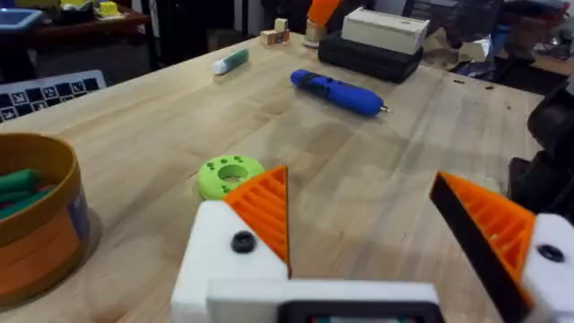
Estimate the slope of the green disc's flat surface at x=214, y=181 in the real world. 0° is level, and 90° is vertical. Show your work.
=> Normal (right, down, forward): x=0.08, y=-0.81, z=-0.59
Up: x=0.09, y=-0.81, z=-0.58
Result: 1 degree
